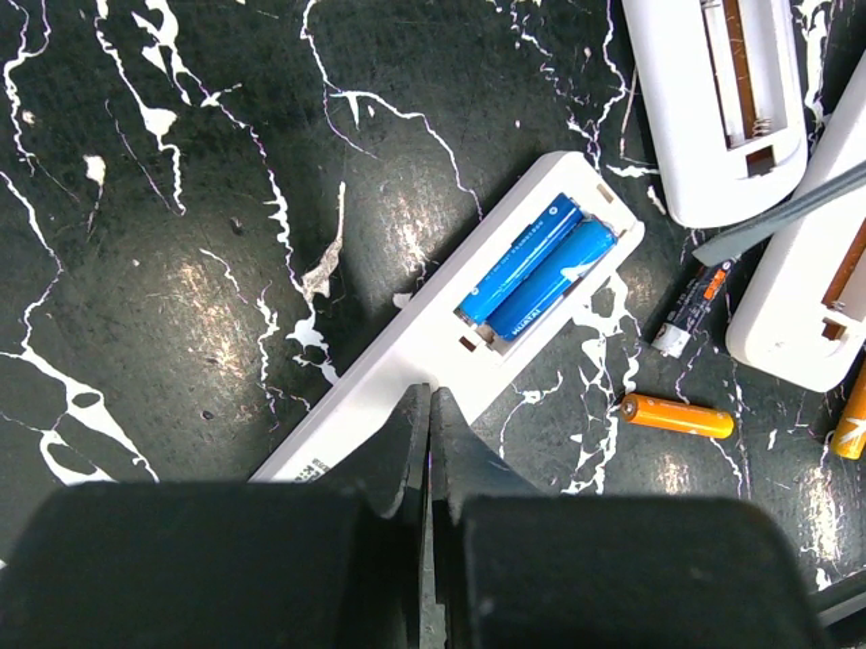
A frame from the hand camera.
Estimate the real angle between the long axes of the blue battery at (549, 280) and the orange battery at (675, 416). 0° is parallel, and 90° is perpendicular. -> 62 degrees
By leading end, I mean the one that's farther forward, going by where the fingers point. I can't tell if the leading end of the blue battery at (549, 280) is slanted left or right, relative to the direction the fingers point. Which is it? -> right
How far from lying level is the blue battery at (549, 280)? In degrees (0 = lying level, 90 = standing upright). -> 6 degrees
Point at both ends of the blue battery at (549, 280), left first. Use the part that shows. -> (496, 332) and (604, 225)
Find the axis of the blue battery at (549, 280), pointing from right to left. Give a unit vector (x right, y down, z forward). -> [-0.69, 0.71, 0.15]
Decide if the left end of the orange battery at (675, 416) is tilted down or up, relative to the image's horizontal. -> up
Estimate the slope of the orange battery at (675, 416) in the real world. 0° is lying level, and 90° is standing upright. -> 0 degrees
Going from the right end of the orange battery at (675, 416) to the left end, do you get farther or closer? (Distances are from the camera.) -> closer
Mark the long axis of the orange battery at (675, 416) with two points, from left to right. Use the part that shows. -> (620, 407) and (733, 427)
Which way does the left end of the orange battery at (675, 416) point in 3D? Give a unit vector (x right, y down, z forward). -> [-0.94, -0.20, -0.26]
